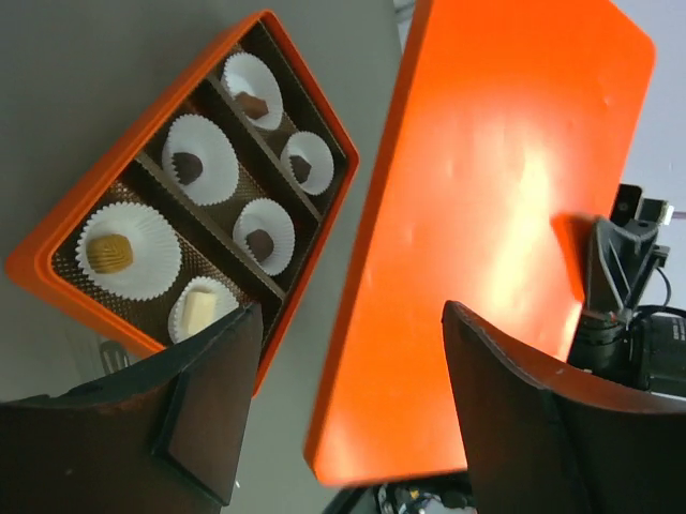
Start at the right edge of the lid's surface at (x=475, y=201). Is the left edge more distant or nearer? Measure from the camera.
Nearer
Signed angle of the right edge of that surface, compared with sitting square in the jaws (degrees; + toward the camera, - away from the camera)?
-28
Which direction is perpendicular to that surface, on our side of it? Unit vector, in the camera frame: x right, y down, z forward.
[0.44, 0.18, -0.88]
